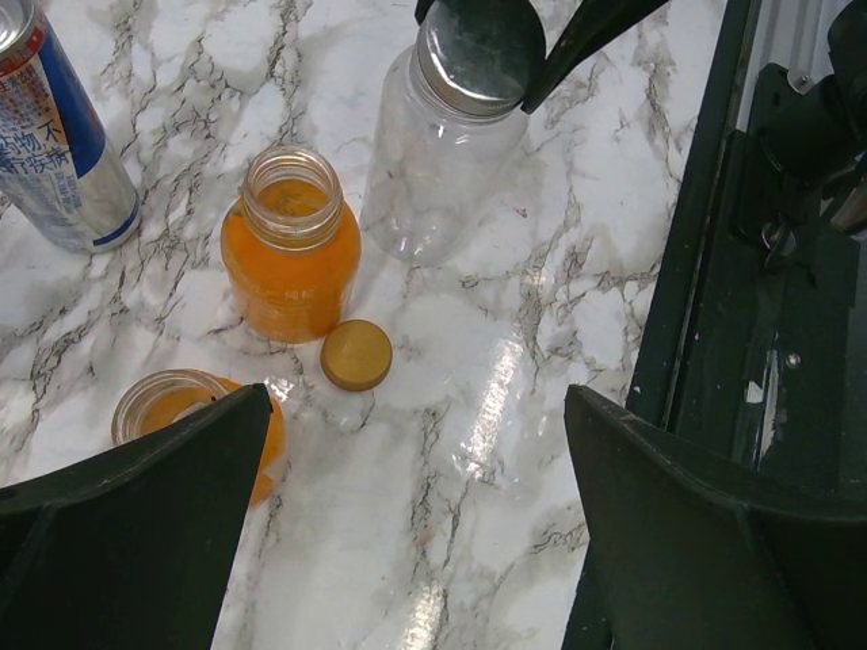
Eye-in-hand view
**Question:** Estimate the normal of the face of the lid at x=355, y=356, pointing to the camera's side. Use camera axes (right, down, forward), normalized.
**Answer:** x=0.25, y=-0.31, z=-0.91

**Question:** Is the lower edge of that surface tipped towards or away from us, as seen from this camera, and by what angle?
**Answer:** 15 deg towards us.

